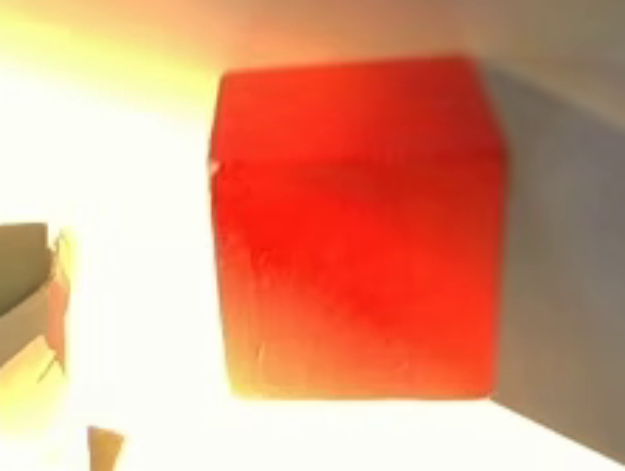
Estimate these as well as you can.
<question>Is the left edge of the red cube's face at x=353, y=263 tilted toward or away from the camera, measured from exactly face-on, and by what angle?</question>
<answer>3° toward the camera</answer>
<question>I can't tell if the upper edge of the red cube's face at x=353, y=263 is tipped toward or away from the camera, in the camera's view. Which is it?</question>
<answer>toward the camera</answer>
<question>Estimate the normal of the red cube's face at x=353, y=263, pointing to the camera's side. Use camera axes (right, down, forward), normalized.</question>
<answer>[0.02, 0.41, -0.91]</answer>
